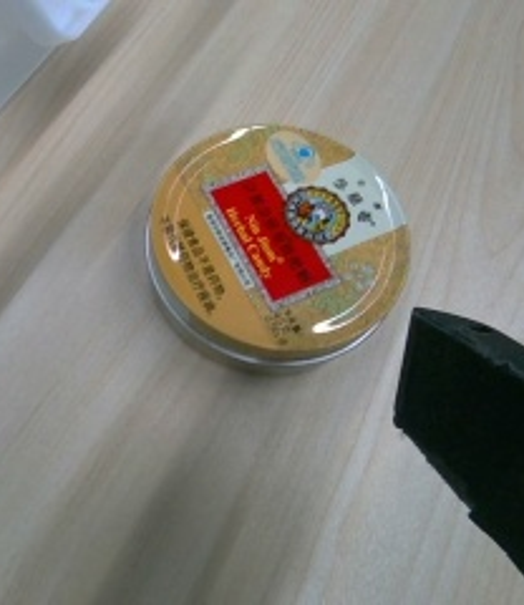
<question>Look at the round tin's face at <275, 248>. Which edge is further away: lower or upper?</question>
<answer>upper</answer>
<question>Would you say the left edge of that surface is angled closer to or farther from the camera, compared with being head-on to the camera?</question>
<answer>closer</answer>
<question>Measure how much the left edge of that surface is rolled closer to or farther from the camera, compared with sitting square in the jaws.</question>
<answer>1° closer</answer>
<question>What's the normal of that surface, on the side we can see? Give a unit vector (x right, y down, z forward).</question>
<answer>[0.22, -0.39, -0.90]</answer>
